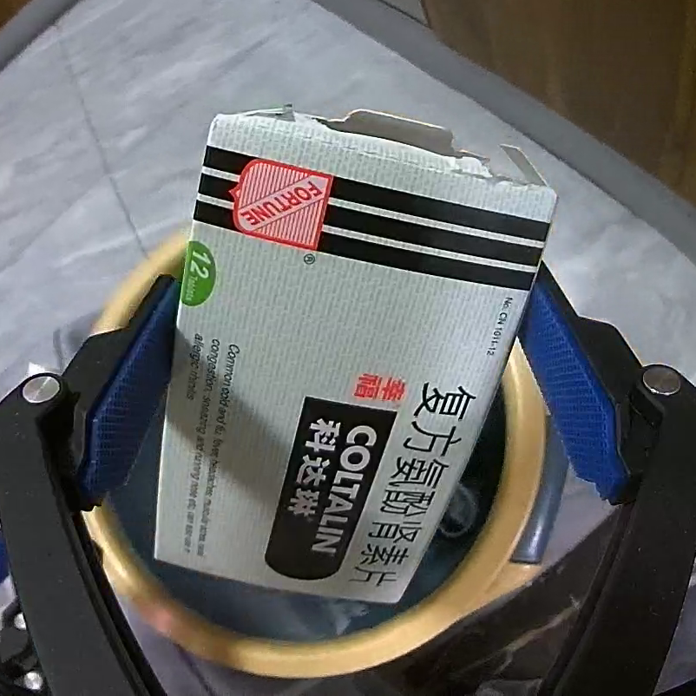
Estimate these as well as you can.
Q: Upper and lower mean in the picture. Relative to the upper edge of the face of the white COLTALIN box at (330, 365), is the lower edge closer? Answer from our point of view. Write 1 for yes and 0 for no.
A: 0
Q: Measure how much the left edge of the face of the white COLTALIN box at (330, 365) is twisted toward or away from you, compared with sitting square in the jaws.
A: 0°
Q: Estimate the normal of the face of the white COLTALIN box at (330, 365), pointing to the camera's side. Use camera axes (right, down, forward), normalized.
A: x=0.00, y=0.44, z=-0.90
